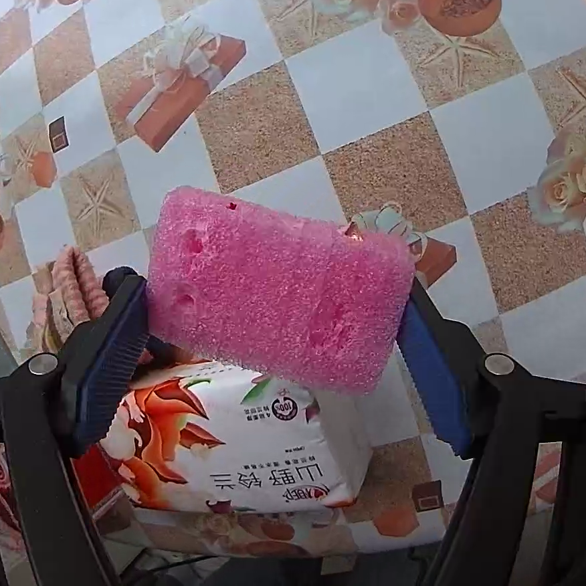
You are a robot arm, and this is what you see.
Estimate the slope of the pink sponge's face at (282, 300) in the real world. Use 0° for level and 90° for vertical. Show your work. Normal (right, down, forward): x=-0.08, y=0.28, z=-0.96
Up: x=-0.24, y=0.26, z=-0.93
Result: 9°.
